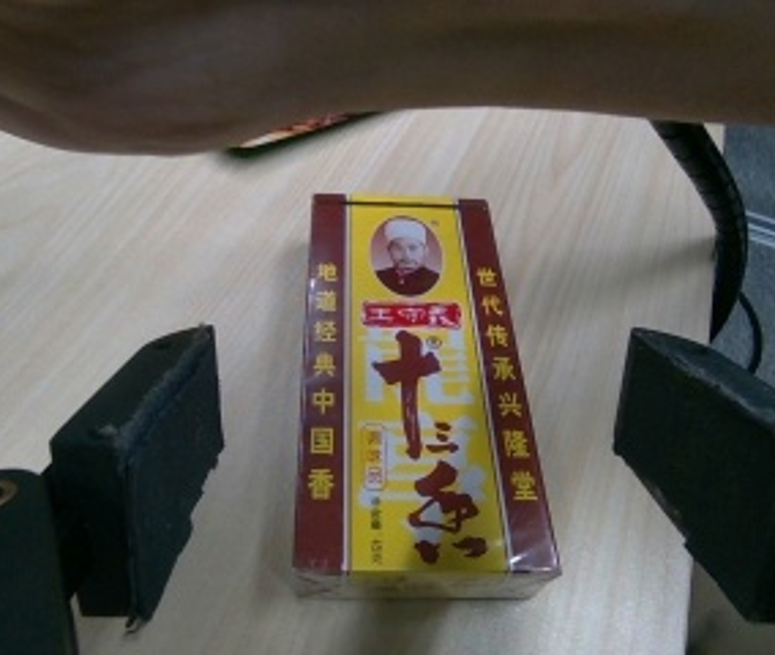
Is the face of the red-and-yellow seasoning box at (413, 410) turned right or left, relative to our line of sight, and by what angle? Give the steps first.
Normal (right, down, forward): (0.09, -0.60, -0.80)
Result: right by 8°
